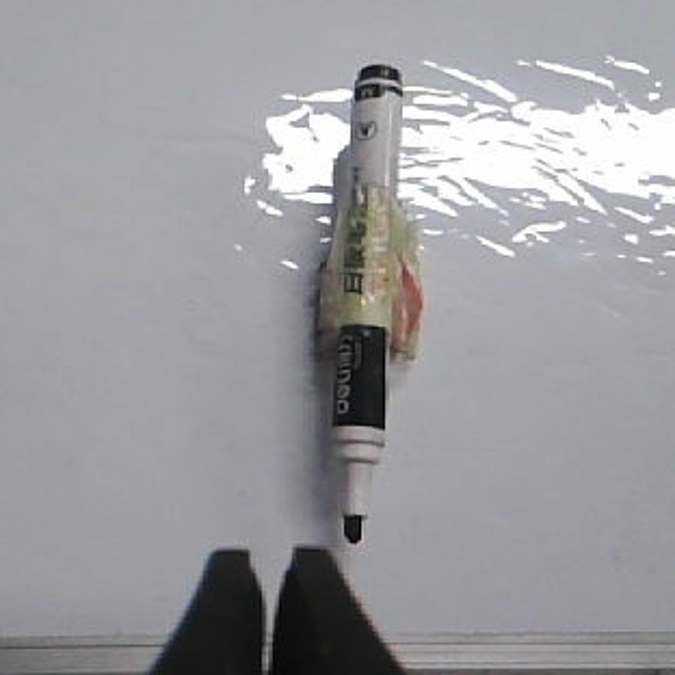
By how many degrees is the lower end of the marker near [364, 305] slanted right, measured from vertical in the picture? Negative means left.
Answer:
-3
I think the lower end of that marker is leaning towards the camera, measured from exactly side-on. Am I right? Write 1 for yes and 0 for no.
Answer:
1
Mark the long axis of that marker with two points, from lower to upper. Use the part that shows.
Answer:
[353, 542] and [375, 65]
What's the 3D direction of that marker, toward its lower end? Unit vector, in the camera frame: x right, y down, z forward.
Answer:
x=-0.05, y=0.95, z=-0.30
